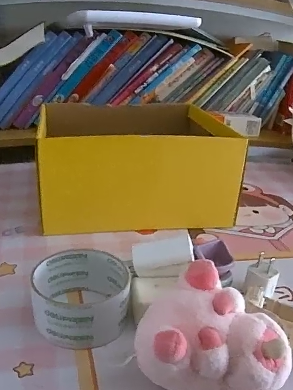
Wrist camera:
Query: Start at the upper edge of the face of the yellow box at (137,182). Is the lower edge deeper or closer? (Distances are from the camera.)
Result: Deeper.
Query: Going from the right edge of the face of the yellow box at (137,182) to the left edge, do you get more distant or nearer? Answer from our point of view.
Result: Nearer.
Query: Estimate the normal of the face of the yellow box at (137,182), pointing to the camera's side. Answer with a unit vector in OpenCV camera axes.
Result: [0.21, 0.41, -0.89]
